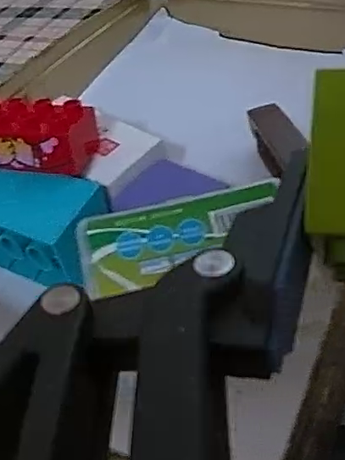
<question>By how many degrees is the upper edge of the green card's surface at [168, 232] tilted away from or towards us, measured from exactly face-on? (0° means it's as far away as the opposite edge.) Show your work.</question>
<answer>Normal (right, down, forward): [-0.16, -0.48, -0.86]
Result: Away from us by 29 degrees.</answer>
